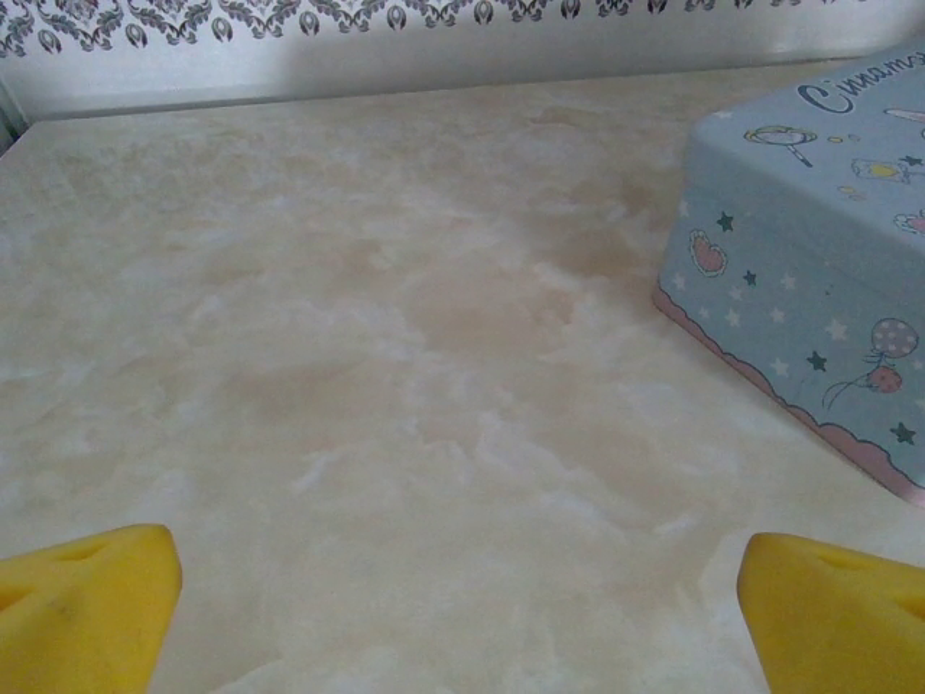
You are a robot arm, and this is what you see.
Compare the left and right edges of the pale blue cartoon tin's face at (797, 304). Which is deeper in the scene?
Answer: the left edge
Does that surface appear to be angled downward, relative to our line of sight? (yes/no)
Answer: yes
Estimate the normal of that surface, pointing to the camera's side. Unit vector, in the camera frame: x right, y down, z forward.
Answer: x=-0.86, y=0.40, z=-0.32
